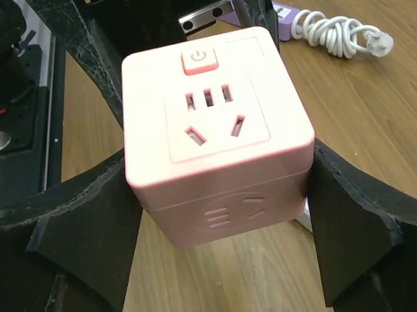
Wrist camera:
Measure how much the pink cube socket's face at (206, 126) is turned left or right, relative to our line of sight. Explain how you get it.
Normal (right, down, forward): [-0.10, -0.46, -0.88]
Result: left by 7 degrees

